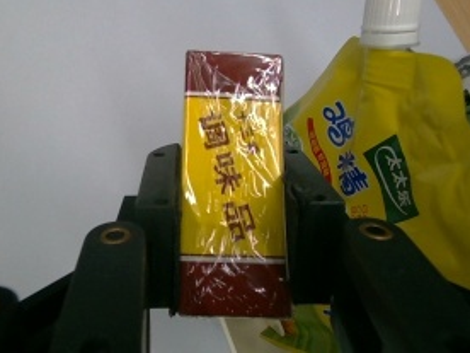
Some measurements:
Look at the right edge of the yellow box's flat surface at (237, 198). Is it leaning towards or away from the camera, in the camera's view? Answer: away
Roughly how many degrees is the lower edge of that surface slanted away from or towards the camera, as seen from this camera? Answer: towards by 7°
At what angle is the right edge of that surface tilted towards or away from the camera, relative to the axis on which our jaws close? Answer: away by 1°
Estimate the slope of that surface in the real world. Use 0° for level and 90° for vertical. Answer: 6°
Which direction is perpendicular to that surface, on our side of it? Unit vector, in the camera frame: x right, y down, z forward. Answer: [0.14, -0.18, -0.97]
